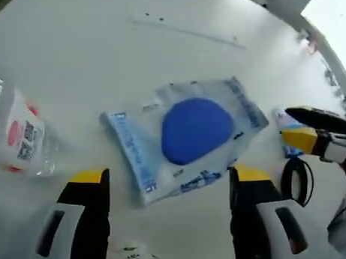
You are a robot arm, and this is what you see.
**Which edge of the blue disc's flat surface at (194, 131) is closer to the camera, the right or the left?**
Left.

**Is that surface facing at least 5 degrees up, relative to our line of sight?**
Yep.

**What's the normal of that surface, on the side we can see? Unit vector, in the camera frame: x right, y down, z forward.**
(0.30, -0.29, -0.91)

